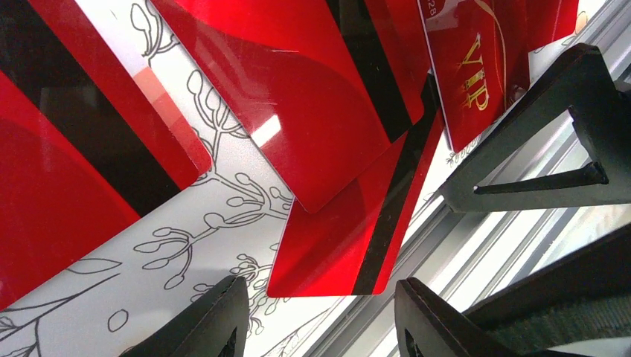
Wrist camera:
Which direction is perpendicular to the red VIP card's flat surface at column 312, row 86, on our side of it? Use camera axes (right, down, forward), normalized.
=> [0.49, 0.29, -0.82]
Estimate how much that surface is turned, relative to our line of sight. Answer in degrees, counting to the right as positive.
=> 29
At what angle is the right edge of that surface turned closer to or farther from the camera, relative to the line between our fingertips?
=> Farther by 31°.
